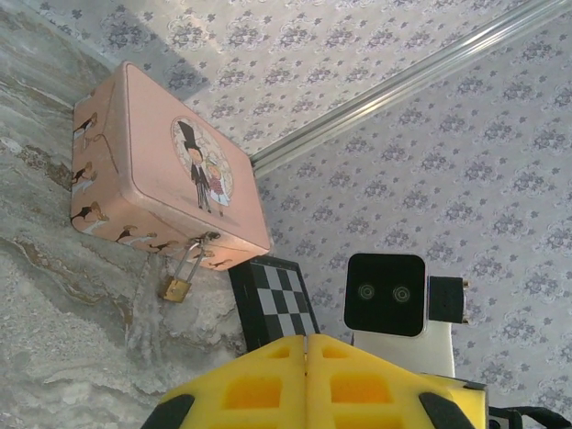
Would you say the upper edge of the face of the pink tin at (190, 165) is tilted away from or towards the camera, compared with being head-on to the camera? away
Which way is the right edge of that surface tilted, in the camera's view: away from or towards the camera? away
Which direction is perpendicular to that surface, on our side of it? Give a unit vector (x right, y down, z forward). x=0.85, y=-0.41, z=-0.34
